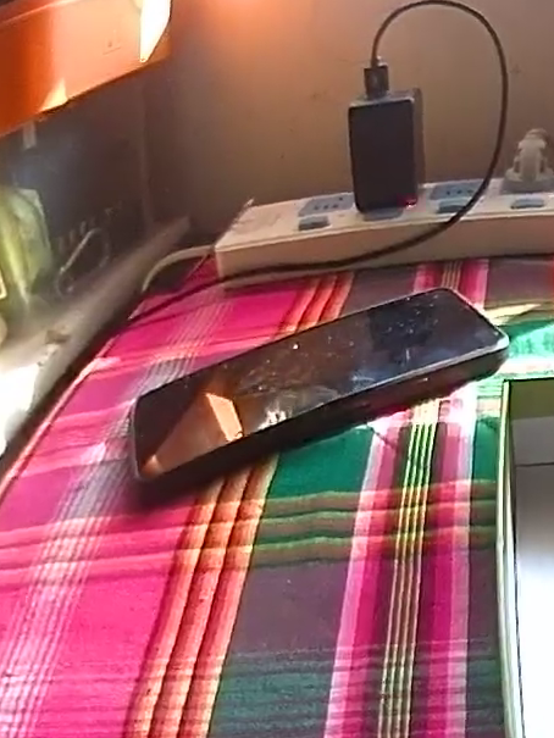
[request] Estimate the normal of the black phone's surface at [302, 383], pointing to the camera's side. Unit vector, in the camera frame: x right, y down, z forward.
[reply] (-0.24, -0.85, -0.46)
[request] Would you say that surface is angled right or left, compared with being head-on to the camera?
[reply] Left
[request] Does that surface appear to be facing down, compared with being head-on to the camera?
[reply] No
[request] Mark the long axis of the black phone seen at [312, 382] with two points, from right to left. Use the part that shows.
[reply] [501, 319] and [130, 461]
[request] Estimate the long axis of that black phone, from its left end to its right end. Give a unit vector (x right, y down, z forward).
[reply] (0.95, -0.31, 0.09)
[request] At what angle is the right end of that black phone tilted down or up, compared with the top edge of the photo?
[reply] Up by 21 degrees
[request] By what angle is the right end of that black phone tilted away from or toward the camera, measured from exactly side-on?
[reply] Away from the camera by 8 degrees
